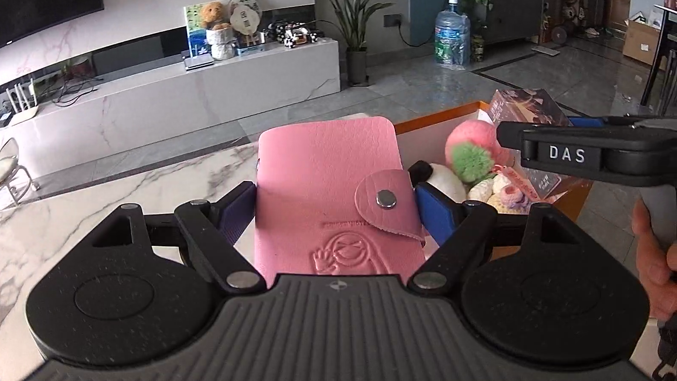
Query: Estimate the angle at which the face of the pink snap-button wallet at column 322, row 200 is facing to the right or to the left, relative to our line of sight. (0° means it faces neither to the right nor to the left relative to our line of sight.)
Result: 5° left.
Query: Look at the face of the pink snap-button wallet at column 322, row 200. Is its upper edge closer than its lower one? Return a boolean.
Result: False
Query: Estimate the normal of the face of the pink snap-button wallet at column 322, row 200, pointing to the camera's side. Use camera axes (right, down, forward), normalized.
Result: (-0.04, -0.42, -0.90)
